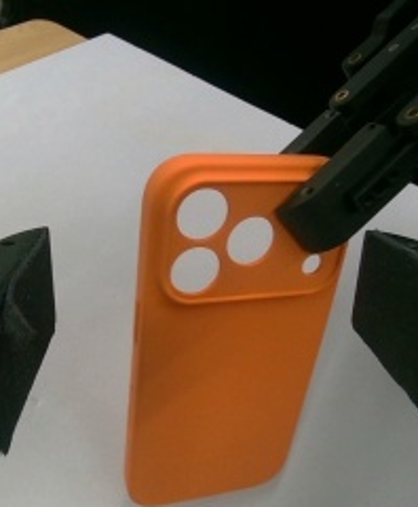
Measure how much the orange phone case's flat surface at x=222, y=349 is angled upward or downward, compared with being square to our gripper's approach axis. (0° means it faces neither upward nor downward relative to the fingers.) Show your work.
Normal (right, down, forward): x=0.35, y=0.44, z=-0.83
Fingers: x=-0.10, y=-0.30, z=0.95
Result: 10° down
